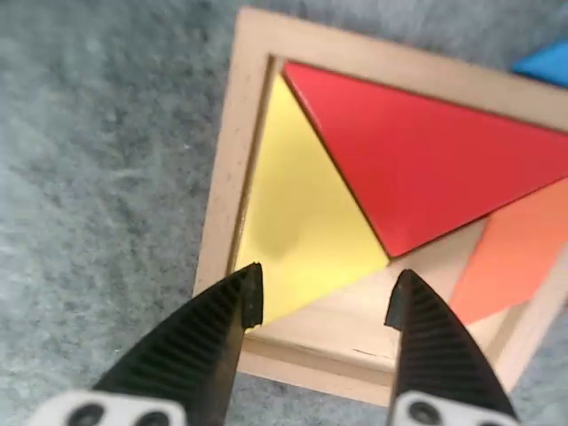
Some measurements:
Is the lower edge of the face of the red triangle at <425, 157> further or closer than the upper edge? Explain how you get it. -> Normal (right, down, forward): x=-0.10, y=0.33, z=-0.94
Result: Further.
